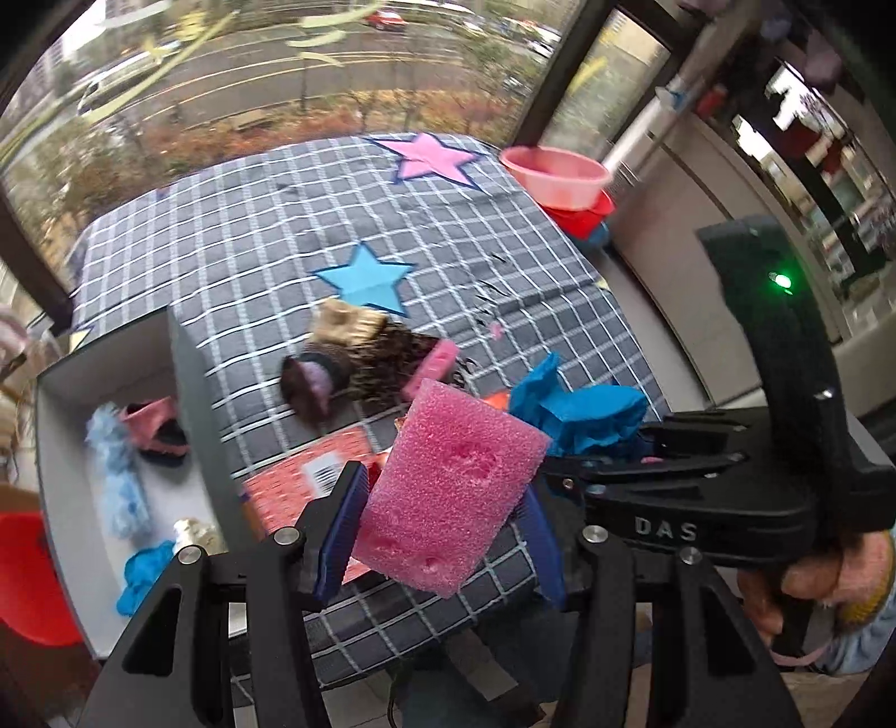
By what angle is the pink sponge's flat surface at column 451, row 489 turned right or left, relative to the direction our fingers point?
0 degrees
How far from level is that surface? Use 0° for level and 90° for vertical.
26 degrees
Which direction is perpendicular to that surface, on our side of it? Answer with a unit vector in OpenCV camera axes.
[0.04, -0.05, -1.00]
